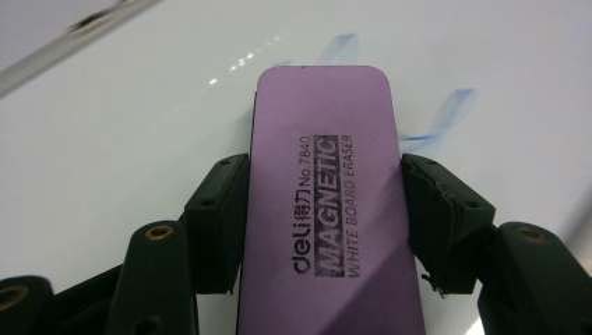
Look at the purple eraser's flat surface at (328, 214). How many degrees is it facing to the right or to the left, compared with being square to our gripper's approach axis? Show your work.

Normal (right, down, forward): (-0.01, -0.41, -0.91)
Fingers: (0.00, -0.30, 0.95)
Result: 1 degree left

